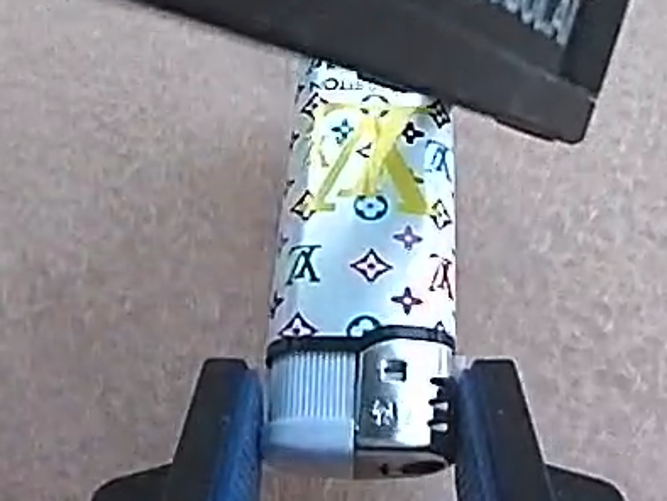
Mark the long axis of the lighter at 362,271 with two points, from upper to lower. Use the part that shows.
373,64 and 350,477
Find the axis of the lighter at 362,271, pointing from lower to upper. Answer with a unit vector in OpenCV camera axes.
x=0.06, y=-0.87, z=0.49
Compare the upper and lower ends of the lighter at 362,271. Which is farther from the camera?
the upper end
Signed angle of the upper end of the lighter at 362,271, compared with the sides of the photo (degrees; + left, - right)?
-3
